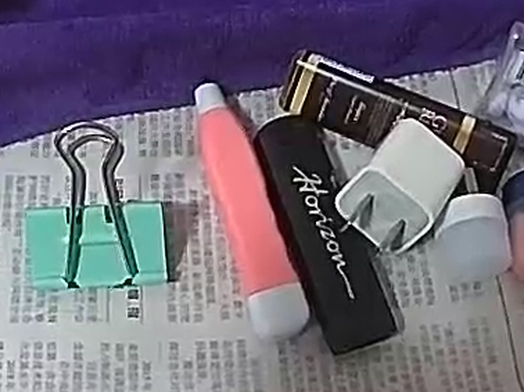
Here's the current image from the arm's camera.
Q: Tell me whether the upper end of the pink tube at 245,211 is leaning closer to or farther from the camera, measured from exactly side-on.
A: Farther.
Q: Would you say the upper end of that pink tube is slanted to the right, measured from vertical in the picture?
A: Nope.
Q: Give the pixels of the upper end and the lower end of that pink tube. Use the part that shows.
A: 205,84 and 286,339
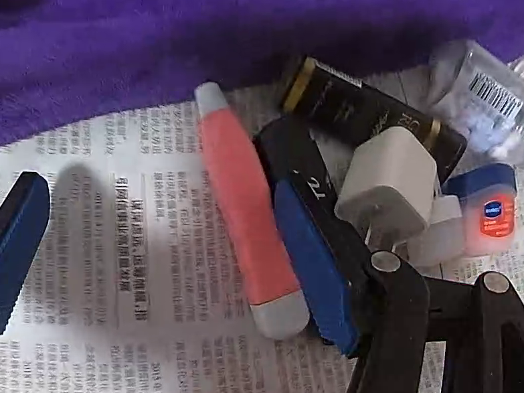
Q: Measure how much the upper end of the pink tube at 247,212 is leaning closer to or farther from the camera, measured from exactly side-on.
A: 4° farther.
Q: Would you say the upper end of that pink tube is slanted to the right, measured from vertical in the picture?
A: Nope.
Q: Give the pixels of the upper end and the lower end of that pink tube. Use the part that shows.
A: 202,85 and 289,338
